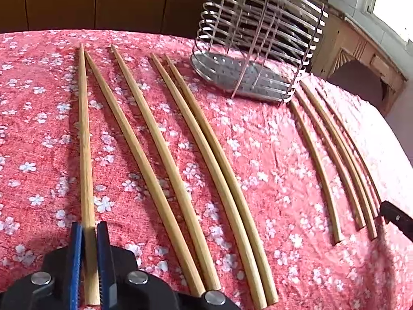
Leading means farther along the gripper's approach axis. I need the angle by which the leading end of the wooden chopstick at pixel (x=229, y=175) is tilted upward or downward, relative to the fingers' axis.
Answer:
Upward by 37°.
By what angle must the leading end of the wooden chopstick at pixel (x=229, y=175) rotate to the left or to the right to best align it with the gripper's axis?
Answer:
Turn it to the right by 5°.
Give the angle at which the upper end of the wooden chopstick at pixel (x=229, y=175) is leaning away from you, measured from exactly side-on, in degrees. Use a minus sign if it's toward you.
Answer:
37
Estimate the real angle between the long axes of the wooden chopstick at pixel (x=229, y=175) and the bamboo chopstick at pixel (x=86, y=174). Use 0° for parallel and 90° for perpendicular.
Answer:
2°.
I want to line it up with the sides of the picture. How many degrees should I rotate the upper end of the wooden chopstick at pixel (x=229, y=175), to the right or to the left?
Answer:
Turn it to the right by 24°.
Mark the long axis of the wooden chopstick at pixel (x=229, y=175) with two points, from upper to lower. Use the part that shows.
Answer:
(x=163, y=56) and (x=272, y=304)
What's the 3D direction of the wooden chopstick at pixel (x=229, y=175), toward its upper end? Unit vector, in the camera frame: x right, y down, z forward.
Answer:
(-0.35, -0.76, 0.55)
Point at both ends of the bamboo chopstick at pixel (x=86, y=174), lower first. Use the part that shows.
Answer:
(x=92, y=305) and (x=80, y=44)
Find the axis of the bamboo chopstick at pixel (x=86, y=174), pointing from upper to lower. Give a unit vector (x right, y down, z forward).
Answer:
(0.32, 0.76, -0.56)
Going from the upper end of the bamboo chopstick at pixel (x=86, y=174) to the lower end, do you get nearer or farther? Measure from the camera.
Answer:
Nearer.
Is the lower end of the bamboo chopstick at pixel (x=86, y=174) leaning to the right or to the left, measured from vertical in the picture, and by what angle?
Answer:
To the right by 3°.
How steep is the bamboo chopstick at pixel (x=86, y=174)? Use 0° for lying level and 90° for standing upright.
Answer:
0°.
